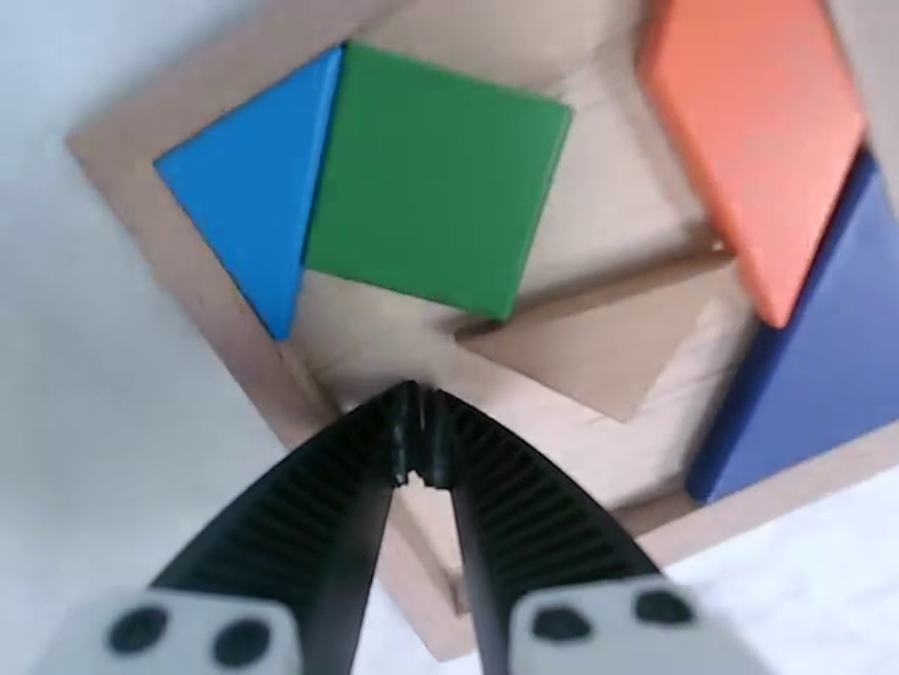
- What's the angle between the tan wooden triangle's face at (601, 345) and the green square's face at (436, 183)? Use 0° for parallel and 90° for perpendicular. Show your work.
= Normal (right, down, forward): [0.02, 0.41, -0.91]
Other normal: [-0.01, 0.34, -0.94]
Result: 5°
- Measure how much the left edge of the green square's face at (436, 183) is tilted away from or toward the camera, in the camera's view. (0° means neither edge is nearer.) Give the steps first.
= Normal (right, down, forward): [-0.01, 0.34, -0.94]
Result: away from the camera by 2°
